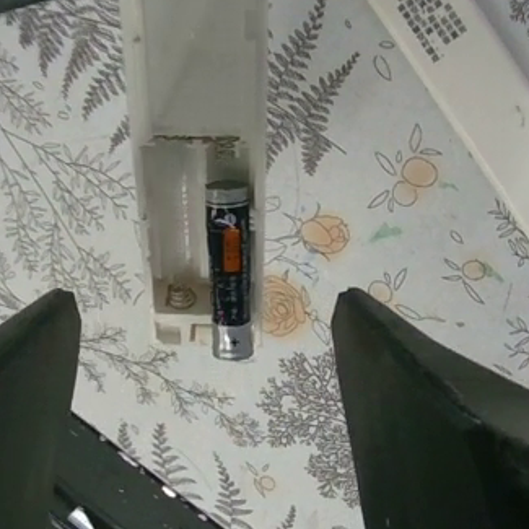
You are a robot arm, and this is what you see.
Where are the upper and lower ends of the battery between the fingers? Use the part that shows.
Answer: (228, 181) and (231, 360)
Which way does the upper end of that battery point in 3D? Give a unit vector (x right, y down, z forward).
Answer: (0.00, -0.91, -0.41)
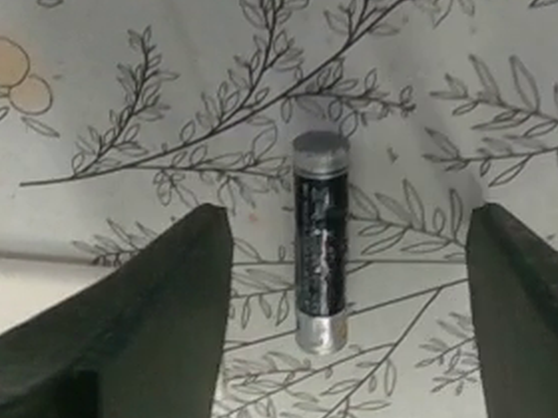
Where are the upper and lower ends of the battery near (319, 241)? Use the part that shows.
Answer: (319, 132) and (320, 353)
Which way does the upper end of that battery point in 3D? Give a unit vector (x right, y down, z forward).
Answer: (-0.03, -0.84, -0.55)
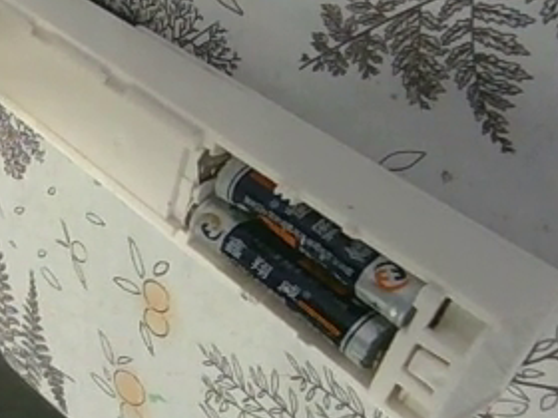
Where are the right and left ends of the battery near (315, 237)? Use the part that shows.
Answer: (419, 309) and (219, 170)
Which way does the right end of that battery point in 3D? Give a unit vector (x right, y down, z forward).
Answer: (0.69, 0.51, -0.50)
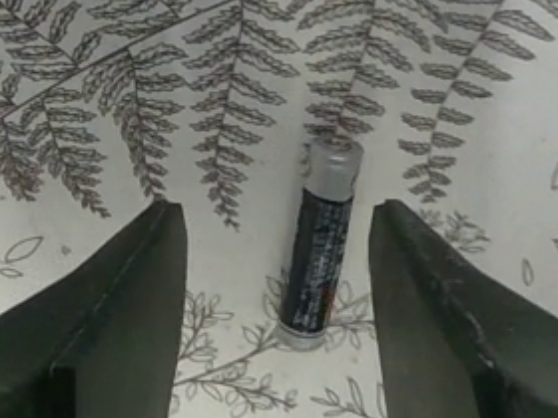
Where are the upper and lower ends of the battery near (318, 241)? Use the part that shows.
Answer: (337, 136) and (298, 349)
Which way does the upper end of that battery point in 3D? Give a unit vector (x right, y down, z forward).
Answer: (0.16, -0.92, -0.36)
